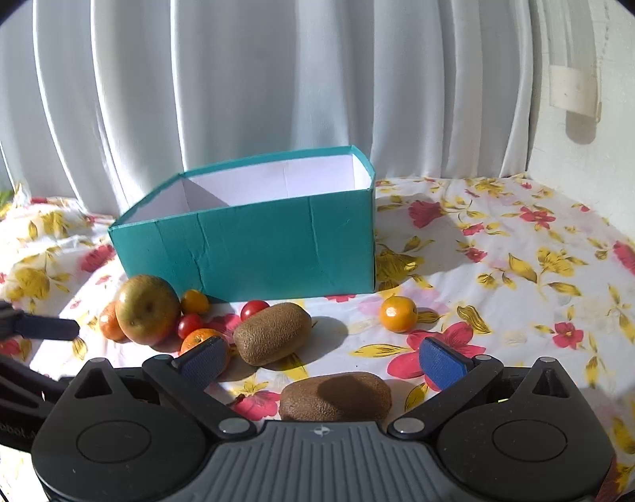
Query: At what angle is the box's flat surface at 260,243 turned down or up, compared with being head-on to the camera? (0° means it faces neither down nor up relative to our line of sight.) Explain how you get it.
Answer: Normal (right, down, forward): (-0.01, 0.51, -0.86)
Result: down by 30°
